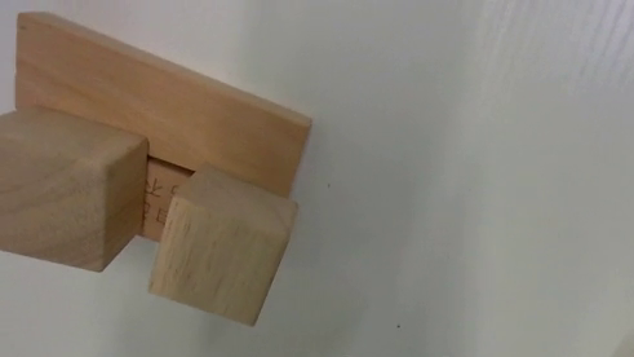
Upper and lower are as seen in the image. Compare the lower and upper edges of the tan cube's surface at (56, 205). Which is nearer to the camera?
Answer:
Upper
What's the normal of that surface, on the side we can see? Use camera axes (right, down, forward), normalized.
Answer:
[-0.06, 0.27, -0.96]
